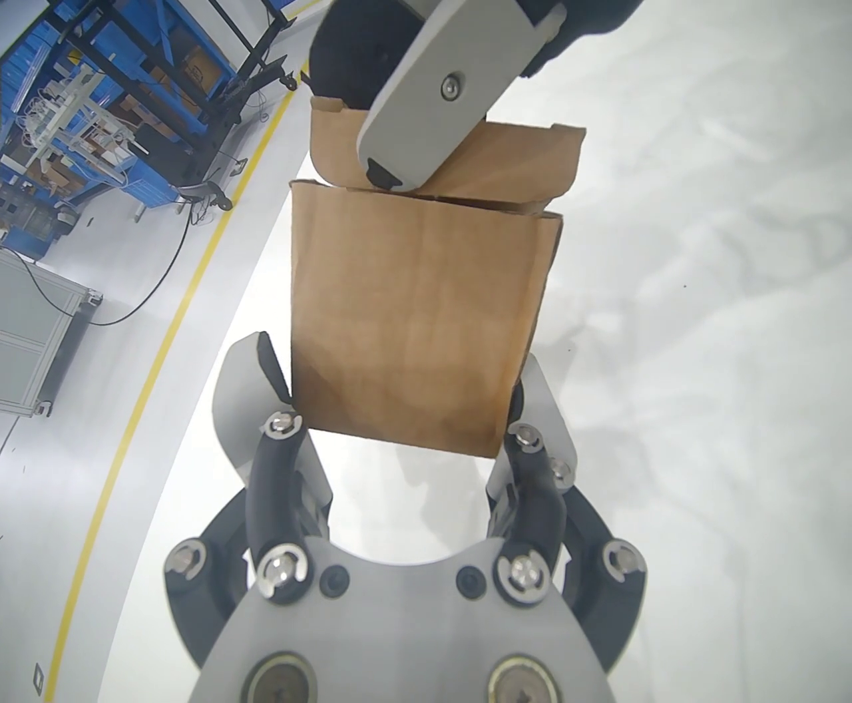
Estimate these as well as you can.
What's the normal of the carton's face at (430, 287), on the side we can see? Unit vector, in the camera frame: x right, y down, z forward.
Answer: x=-0.07, y=0.34, z=-0.94
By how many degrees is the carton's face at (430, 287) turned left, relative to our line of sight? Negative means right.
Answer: 3
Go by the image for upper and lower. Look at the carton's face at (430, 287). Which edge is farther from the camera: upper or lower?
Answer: lower
